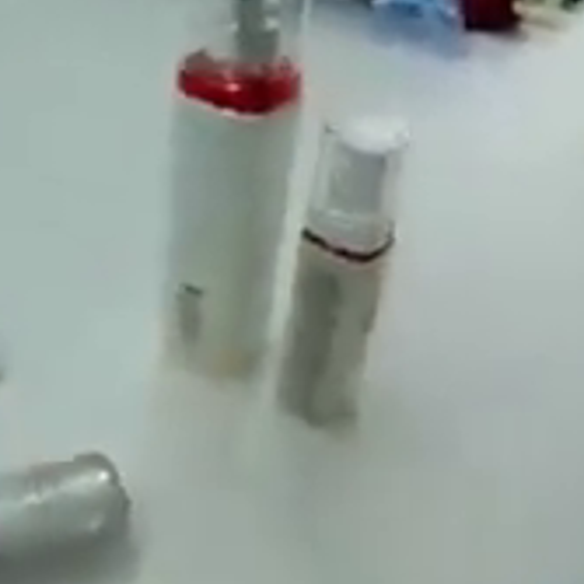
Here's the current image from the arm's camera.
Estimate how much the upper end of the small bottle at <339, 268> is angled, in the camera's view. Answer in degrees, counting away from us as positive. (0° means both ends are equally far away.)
-31

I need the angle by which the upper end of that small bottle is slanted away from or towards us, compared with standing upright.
away from us by 3 degrees

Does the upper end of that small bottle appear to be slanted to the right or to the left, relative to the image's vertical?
to the right

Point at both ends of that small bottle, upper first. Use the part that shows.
<366, 116> and <308, 421>

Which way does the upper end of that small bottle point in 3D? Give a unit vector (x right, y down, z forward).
[0.13, -0.84, -0.52]

